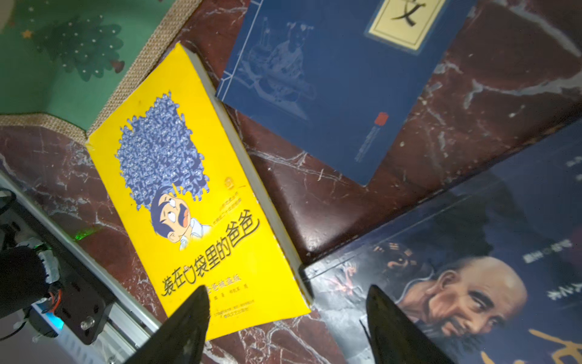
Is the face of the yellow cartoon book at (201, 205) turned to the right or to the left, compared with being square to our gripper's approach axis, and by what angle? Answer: 18 degrees left
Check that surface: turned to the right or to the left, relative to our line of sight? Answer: left
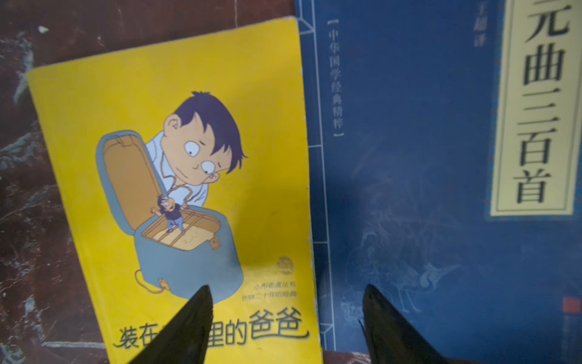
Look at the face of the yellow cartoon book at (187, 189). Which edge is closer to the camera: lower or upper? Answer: upper
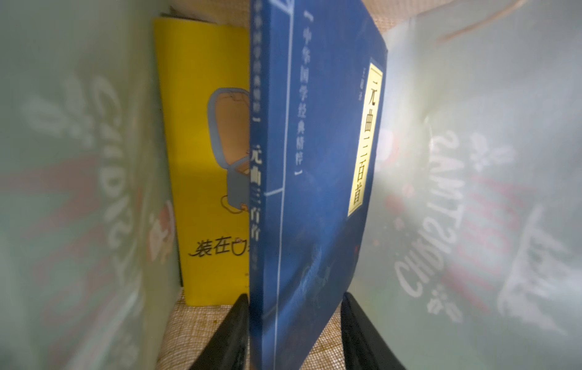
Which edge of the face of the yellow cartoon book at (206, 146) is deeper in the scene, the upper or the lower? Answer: lower
